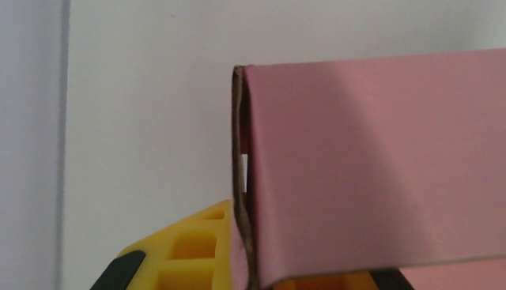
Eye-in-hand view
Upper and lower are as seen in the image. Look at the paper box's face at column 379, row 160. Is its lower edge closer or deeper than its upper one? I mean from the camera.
closer
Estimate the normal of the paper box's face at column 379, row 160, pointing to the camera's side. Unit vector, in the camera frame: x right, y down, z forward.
x=0.04, y=-0.41, z=-0.91
